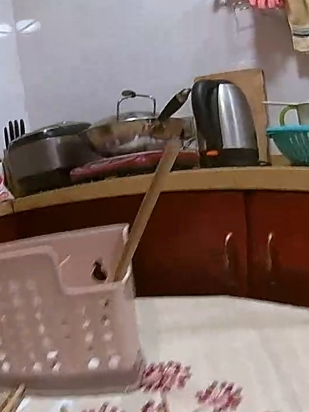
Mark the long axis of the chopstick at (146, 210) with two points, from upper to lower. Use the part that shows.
(177, 139) and (115, 282)

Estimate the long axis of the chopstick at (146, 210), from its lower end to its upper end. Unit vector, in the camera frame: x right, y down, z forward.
x=0.35, y=-0.82, z=-0.45

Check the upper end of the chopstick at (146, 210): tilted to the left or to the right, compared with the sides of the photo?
right

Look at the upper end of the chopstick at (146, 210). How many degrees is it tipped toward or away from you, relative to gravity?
26° toward

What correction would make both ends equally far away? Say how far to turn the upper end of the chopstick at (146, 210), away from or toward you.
turn it 30° away from me

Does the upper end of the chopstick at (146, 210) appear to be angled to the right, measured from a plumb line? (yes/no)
yes

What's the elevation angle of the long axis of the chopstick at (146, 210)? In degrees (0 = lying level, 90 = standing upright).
54°

